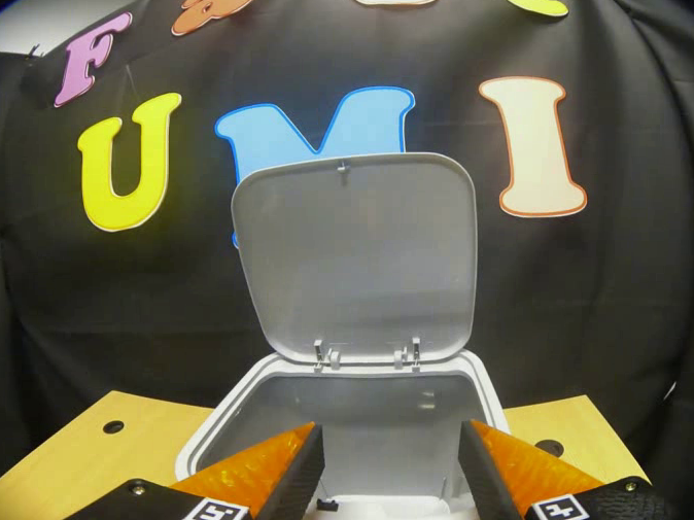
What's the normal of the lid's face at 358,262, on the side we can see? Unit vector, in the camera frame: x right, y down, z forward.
(-0.13, 0.32, -0.94)
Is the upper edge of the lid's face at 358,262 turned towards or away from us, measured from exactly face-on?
towards us
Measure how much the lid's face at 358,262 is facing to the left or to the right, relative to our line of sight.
6° to the left
